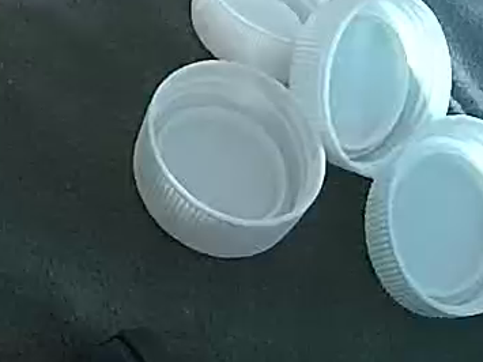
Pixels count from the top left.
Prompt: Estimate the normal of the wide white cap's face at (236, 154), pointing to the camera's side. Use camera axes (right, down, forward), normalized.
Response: (0.27, -0.49, -0.83)

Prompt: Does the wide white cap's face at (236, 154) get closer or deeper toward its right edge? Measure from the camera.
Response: Deeper.

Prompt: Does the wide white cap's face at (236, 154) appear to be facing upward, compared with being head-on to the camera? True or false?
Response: True.

